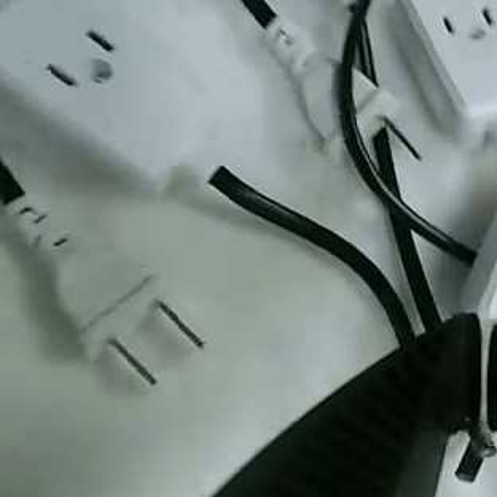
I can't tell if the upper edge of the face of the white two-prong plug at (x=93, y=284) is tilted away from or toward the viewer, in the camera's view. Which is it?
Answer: Away from the viewer
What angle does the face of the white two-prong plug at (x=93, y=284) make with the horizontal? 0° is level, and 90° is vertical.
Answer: 0 degrees
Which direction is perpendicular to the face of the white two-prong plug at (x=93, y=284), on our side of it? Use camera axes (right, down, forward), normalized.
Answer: x=0.04, y=-0.28, z=-0.96
